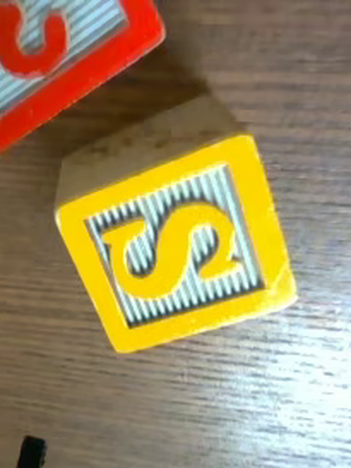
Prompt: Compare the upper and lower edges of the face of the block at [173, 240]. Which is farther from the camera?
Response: lower

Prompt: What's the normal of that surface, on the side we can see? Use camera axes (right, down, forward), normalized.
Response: x=0.13, y=0.37, z=-0.92

